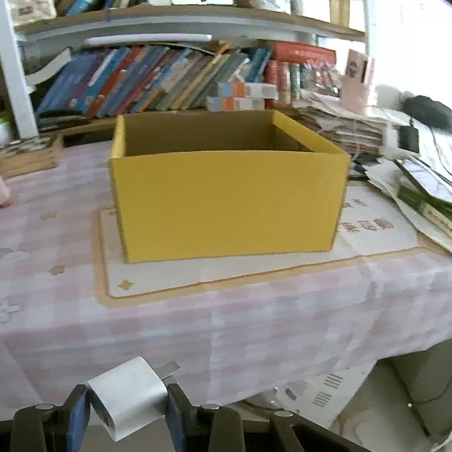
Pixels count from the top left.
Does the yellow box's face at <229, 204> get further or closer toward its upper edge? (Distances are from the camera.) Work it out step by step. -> Normal (right, down, forward): [0.22, 0.50, -0.84]
Result: closer
